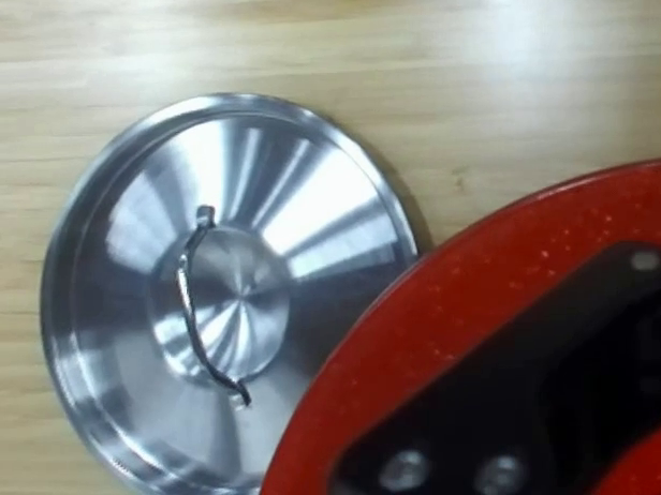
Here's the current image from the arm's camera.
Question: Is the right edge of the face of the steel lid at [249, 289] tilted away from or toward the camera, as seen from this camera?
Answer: Toward

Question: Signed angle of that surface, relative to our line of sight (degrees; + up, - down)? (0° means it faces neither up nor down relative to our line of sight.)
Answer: -8

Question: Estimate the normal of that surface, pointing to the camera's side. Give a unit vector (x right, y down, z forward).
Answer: [-0.54, 0.07, -0.84]

